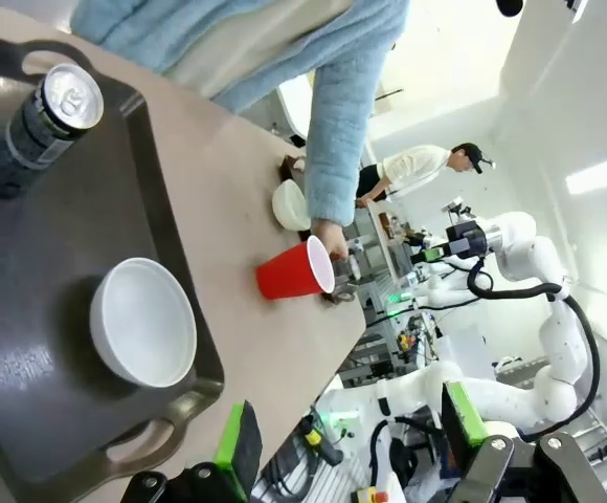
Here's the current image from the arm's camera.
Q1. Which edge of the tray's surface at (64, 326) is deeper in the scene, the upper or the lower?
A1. The upper edge

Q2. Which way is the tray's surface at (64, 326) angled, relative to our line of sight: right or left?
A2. Right

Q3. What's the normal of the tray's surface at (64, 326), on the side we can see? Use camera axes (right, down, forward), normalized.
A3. (0.89, -0.32, -0.32)

